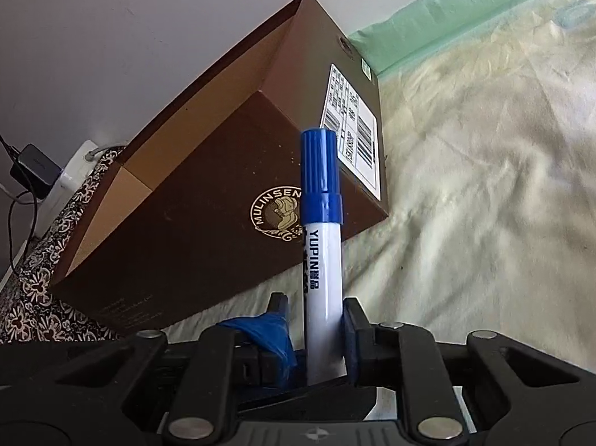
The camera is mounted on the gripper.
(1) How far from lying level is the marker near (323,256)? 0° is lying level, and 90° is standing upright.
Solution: 30 degrees
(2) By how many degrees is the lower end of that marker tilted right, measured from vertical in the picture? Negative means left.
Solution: 1
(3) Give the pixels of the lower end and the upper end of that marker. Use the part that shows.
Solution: (325,385) and (321,128)
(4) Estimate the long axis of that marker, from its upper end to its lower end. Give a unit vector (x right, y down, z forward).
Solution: x=0.01, y=0.99, z=-0.12
